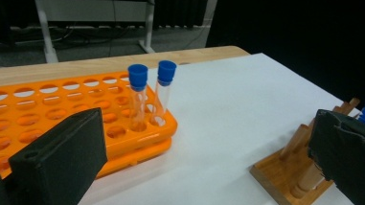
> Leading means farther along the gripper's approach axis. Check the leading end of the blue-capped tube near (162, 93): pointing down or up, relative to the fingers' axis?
Down.
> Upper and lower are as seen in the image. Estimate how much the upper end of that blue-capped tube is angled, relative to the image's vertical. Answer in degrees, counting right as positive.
10
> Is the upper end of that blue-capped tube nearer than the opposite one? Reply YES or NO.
YES
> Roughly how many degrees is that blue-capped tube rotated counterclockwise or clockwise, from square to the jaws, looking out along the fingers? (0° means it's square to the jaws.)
14° clockwise.
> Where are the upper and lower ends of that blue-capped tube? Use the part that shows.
(168, 60) and (156, 125)
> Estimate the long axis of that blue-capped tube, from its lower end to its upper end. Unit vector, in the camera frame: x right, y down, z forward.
x=0.20, y=-0.74, z=-0.64
